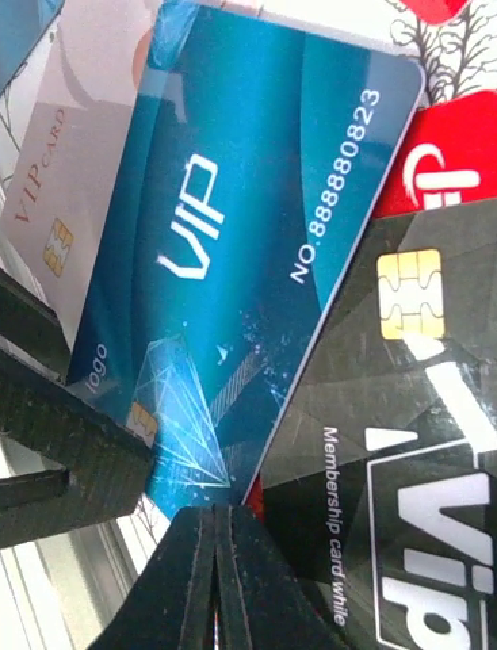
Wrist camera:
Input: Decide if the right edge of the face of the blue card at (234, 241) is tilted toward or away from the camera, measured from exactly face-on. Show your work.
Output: Normal (right, down, forward): [-0.65, 0.07, -0.76]
Result: Toward the camera.
